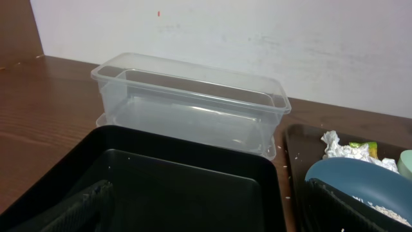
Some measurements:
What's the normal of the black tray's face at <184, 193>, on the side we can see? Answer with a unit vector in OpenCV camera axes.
x=0.12, y=-0.84, z=-0.52
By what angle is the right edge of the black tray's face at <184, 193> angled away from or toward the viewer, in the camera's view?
4° away
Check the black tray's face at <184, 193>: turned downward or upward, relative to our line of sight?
up
